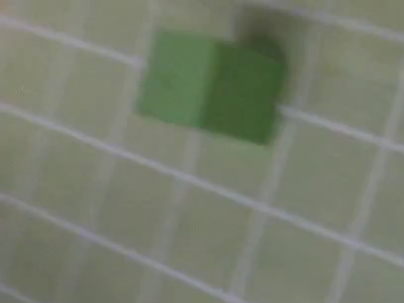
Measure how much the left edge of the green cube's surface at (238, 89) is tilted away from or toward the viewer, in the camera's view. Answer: toward by 40°
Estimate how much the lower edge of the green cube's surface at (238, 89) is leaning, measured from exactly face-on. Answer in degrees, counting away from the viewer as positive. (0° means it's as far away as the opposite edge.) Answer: 15
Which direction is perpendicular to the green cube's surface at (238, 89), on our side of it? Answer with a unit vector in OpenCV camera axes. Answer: x=0.61, y=0.24, z=-0.76
